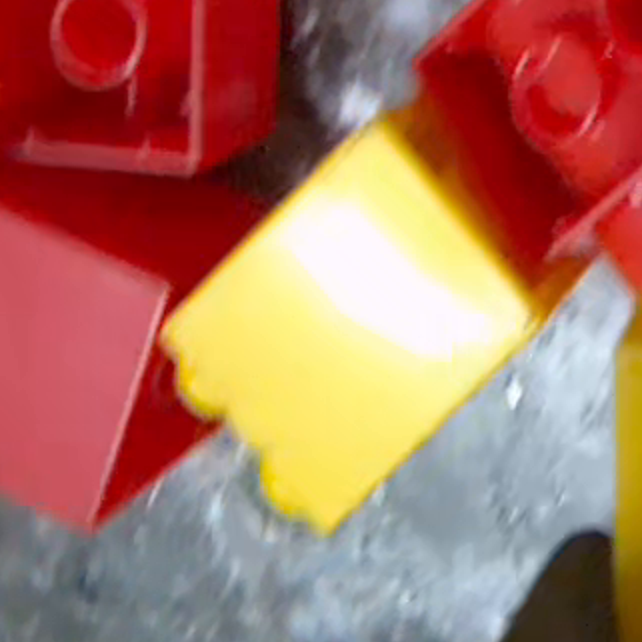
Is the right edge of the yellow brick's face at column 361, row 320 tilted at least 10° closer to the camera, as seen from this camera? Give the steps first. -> Normal (right, down, forward): [-0.42, 0.32, -0.85]
Result: Yes
